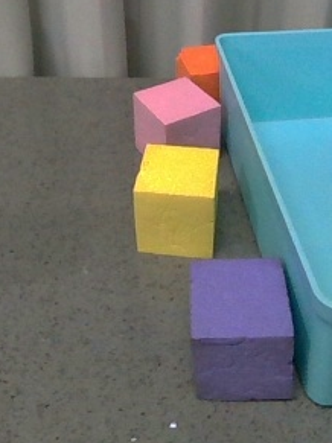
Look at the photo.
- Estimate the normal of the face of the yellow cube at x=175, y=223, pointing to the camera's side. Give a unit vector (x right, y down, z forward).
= (-0.15, 0.69, -0.71)
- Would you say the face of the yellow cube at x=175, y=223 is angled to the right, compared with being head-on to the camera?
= no
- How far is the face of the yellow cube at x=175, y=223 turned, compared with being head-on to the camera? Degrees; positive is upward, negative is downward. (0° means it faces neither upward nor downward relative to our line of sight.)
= -44
